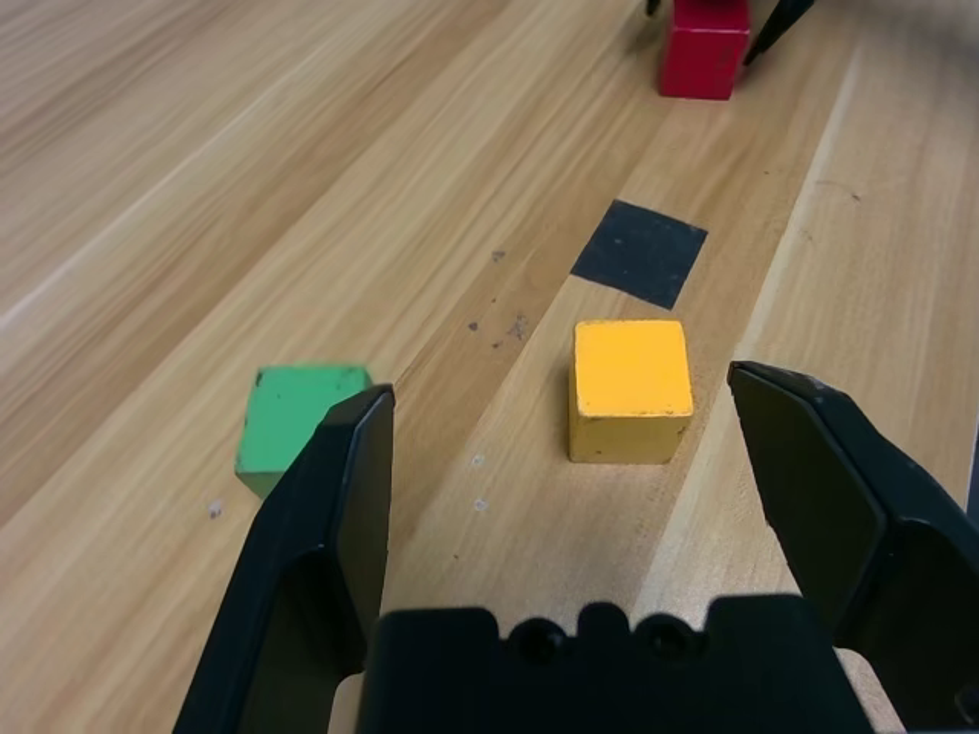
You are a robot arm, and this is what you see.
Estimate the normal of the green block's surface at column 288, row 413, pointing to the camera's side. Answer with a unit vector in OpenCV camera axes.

x=-0.06, y=-0.52, z=-0.85

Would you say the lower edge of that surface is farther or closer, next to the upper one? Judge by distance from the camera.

Closer.

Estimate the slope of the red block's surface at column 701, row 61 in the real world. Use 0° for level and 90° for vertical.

88 degrees.

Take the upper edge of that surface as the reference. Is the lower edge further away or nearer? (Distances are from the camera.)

Further away.

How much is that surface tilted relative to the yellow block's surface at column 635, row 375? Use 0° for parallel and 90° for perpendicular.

88 degrees.

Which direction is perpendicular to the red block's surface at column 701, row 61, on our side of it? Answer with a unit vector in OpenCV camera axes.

x=-0.25, y=0.85, z=-0.47

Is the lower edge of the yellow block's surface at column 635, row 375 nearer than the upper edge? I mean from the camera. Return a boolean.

True

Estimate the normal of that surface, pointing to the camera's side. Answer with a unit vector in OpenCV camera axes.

x=-0.04, y=-0.53, z=-0.85

